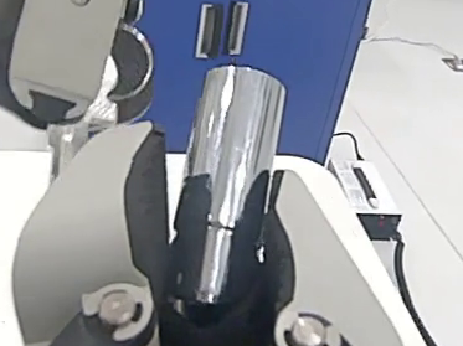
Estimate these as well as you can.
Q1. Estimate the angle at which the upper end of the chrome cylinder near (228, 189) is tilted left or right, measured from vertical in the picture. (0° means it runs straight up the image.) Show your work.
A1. Ends: upper (249, 67); lower (206, 311)
Result: 10° right

